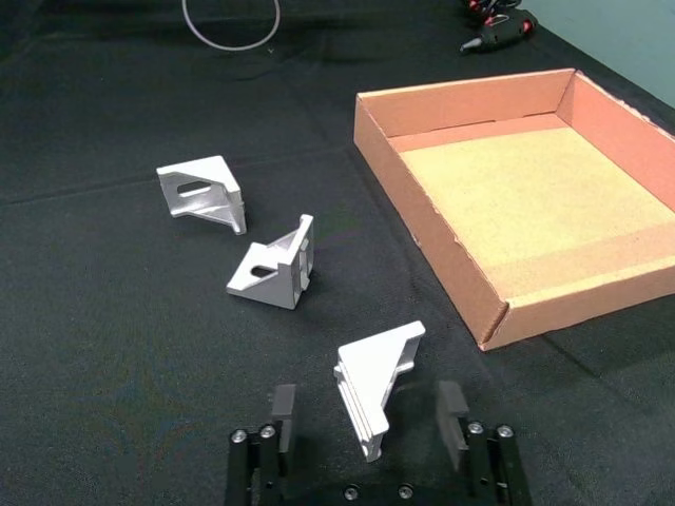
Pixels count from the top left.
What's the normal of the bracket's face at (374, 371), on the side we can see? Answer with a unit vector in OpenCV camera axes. x=0.01, y=-0.70, z=-0.72
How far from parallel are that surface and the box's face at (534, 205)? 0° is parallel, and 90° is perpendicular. 4°
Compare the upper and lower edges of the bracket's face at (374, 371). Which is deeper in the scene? upper
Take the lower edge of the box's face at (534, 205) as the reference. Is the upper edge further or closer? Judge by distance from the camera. further
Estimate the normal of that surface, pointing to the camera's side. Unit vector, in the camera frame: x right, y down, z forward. x=0.06, y=-0.65, z=-0.75
